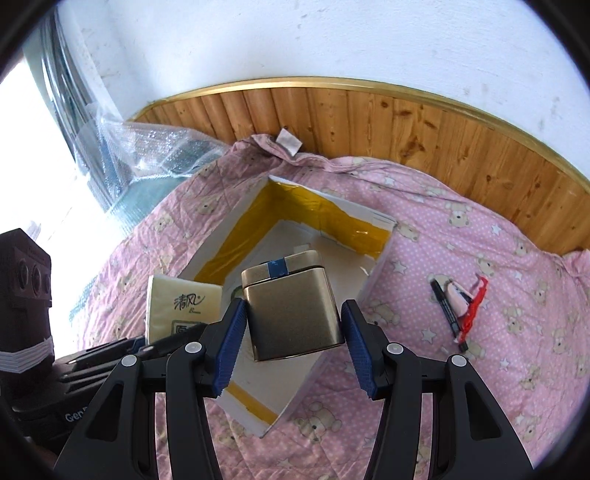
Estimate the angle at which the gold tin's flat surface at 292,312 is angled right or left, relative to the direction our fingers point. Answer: 18 degrees left
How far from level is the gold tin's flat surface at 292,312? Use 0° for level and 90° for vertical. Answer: 18 degrees
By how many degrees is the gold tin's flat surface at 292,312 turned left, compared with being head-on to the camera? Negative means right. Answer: 15
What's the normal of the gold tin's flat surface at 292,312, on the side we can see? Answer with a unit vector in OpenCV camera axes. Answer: (-0.25, -0.31, -0.92)
